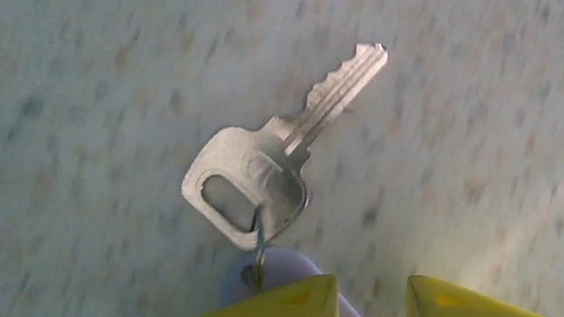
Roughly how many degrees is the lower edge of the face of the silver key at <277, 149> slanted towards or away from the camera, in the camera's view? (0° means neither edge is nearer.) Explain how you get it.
Normal (right, down, forward): (-0.07, 0.03, -1.00)
Result: 0°.

